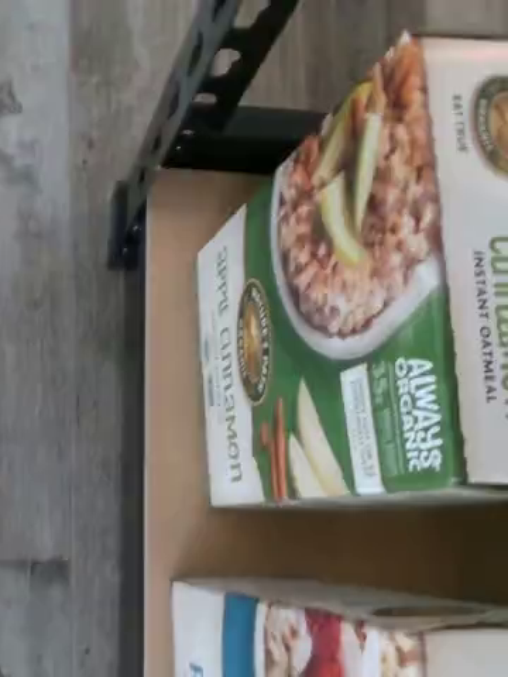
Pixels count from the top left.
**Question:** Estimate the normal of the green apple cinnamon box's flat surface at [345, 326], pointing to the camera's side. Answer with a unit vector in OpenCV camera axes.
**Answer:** (-0.93, -0.02, -0.36)

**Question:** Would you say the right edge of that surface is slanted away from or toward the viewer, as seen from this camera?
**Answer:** Toward

